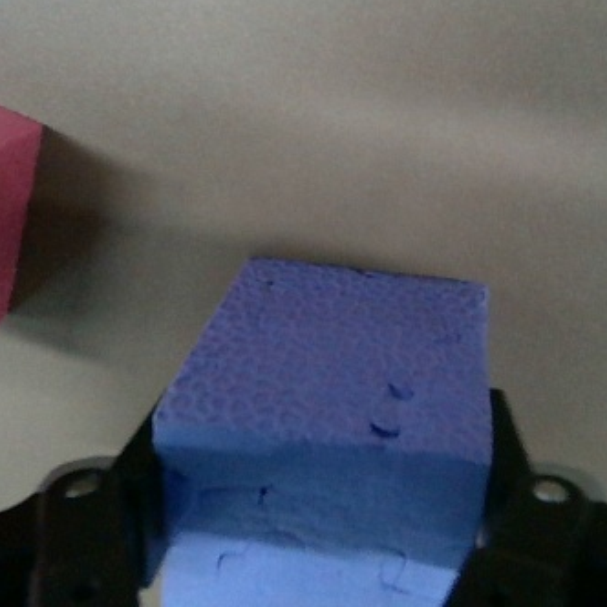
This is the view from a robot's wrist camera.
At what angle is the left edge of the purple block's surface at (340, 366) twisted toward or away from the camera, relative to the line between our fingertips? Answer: 8° toward
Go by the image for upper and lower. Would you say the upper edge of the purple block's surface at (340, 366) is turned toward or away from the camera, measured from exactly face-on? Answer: Away
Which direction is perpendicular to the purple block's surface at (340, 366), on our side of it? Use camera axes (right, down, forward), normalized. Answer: (0.08, -0.86, -0.51)
